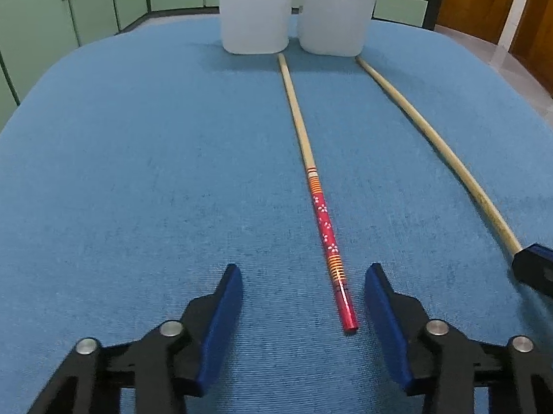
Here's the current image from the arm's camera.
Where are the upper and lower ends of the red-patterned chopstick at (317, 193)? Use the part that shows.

(280, 53) and (351, 333)

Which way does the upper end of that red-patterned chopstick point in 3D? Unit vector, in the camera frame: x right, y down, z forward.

x=-0.12, y=-0.81, z=0.58

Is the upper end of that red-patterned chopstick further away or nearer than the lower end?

Further away.

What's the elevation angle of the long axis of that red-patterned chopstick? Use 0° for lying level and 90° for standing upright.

1°.

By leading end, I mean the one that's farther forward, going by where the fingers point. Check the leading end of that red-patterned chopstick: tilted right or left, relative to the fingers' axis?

Left.

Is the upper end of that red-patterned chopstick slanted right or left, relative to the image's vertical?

Left.

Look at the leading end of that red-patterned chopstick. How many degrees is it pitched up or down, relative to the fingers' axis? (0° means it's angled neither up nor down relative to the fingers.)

Up by 37°.

